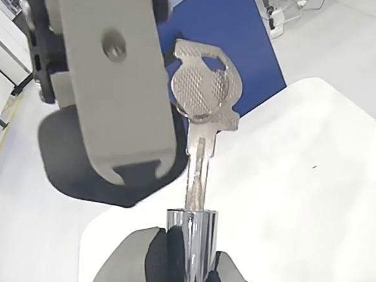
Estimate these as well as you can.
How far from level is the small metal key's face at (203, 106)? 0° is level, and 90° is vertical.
57°
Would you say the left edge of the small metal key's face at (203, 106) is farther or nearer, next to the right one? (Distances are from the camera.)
Nearer
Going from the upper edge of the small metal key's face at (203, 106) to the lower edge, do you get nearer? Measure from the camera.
Yes
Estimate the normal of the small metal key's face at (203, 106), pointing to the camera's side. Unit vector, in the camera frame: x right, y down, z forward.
(0.19, -0.27, -0.94)
